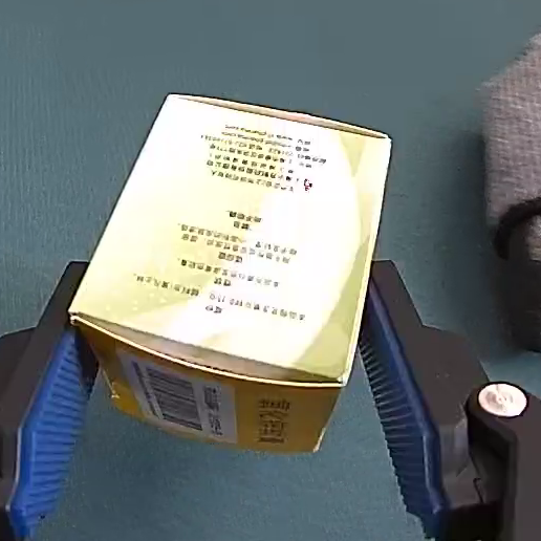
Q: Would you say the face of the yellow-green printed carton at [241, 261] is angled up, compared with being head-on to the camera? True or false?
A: true
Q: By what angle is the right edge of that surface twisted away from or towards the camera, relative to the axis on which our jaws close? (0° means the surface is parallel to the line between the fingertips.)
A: towards by 1°
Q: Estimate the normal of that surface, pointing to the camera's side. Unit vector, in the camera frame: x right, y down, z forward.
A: x=0.04, y=-0.48, z=-0.87
